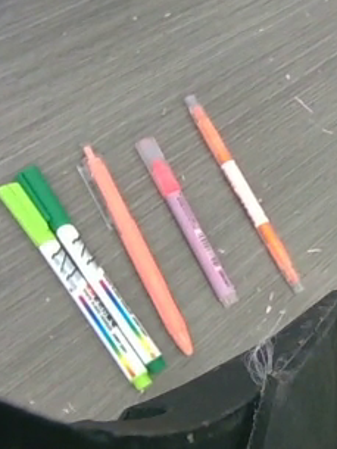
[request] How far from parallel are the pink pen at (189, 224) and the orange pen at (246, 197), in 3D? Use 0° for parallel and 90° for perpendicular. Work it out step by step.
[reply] Ends: upper (144, 139); lower (232, 304)
Axis, lower to upper (right, down, forward): [-0.42, -0.87, 0.26]
Other ends: upper (188, 96); lower (300, 291)
Other axis, lower to upper: [-0.45, -0.86, 0.25]
Result: 2 degrees
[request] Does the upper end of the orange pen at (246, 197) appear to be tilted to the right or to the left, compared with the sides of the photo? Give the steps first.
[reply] Ends: upper (188, 96); lower (300, 291)
Result: to the left
